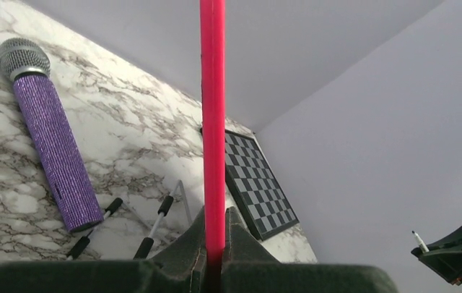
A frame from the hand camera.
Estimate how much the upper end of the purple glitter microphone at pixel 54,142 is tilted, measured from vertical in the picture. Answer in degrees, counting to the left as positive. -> 22
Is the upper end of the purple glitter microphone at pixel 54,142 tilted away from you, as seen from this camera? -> Yes
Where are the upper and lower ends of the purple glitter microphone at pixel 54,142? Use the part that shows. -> 11,39 and 88,228
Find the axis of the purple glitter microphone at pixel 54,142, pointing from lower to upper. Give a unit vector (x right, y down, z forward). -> x=-0.44, y=-0.87, z=0.22
